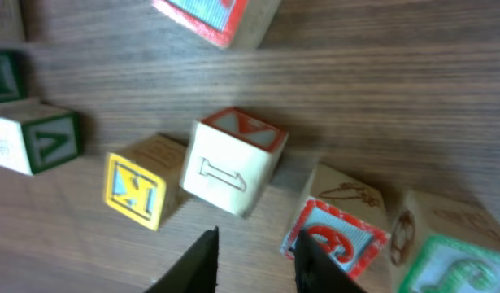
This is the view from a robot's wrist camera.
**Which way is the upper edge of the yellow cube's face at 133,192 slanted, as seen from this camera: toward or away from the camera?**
toward

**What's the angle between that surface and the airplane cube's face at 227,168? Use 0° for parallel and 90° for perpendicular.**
3°

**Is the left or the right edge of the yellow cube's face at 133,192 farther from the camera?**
left

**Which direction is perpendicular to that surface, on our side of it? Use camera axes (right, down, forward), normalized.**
x=-0.33, y=0.30, z=-0.89

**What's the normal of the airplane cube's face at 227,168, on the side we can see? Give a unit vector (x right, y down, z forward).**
x=-0.29, y=0.33, z=-0.90

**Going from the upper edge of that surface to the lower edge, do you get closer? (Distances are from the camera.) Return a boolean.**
false

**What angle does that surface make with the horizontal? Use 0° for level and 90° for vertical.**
3°

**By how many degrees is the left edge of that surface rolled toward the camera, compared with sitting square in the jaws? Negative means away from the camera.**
-15

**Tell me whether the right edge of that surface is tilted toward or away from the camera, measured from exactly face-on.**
toward

